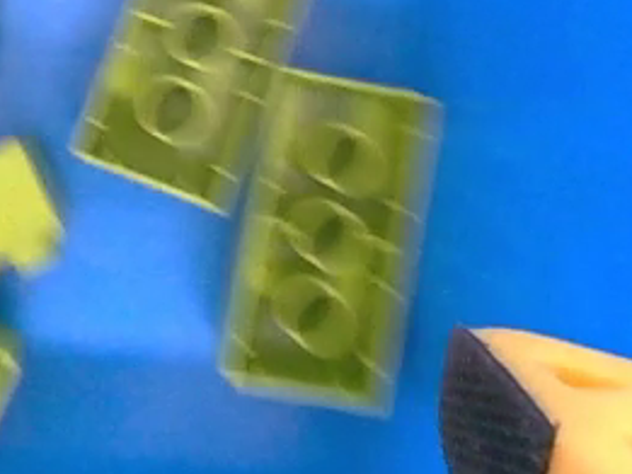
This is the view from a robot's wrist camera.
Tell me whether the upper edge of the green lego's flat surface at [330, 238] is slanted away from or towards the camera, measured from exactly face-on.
Towards the camera.

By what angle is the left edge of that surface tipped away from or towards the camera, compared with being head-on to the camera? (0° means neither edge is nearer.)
7° towards the camera.

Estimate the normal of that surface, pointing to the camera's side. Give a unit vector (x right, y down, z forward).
x=0.11, y=0.14, z=-0.98

